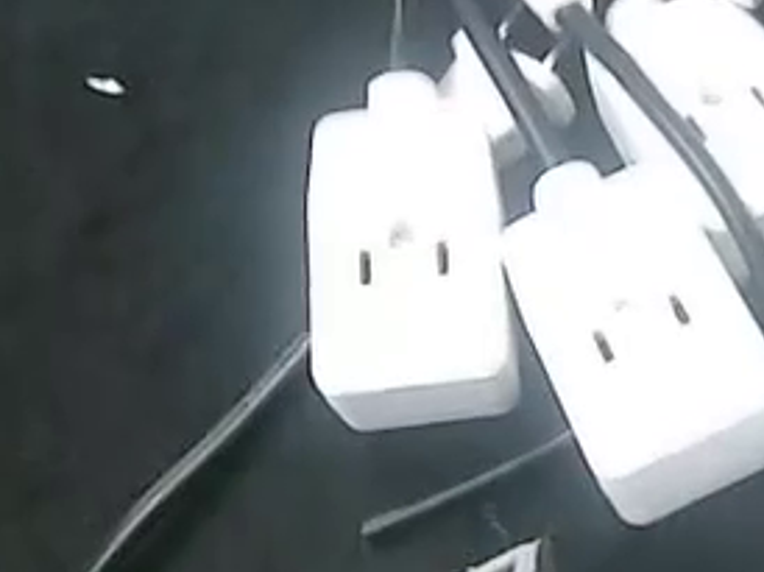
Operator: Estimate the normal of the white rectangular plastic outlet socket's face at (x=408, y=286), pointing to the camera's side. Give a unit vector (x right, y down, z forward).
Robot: x=-0.25, y=-0.51, z=-0.82
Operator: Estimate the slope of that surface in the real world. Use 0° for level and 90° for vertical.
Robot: 2 degrees
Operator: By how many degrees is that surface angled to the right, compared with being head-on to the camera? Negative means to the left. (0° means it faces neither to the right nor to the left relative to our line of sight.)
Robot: -16
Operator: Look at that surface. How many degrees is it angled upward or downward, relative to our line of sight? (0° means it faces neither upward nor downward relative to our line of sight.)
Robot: upward by 32 degrees
